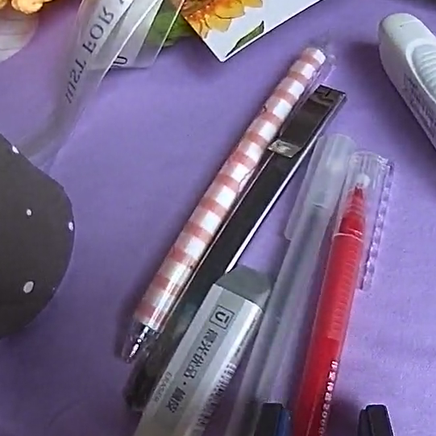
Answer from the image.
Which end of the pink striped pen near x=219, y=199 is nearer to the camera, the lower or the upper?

The lower end

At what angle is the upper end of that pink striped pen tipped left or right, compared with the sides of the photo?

Right by 32°

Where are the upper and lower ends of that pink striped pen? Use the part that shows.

x=322, y=45 and x=127, y=361

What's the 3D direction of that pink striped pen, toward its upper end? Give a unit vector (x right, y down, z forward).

x=0.50, y=-0.83, z=0.26

